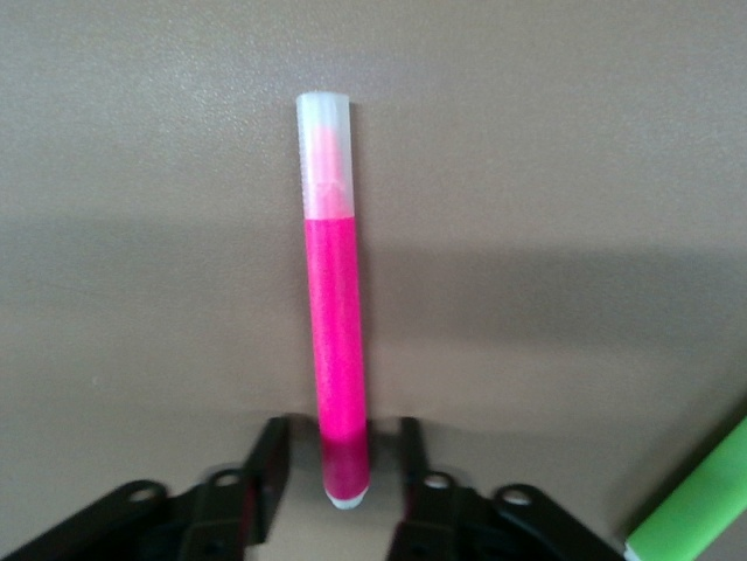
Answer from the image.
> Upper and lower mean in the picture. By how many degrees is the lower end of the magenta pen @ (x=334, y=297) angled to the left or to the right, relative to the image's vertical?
3° right
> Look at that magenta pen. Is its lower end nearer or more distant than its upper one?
More distant
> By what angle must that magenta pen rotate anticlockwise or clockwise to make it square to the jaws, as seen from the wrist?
Turn it 2° clockwise
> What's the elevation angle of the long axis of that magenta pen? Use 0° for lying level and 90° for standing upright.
1°
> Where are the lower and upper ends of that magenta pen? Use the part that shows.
(x=347, y=508) and (x=322, y=92)
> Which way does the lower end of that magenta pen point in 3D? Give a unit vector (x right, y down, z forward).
x=0.04, y=0.98, z=0.18
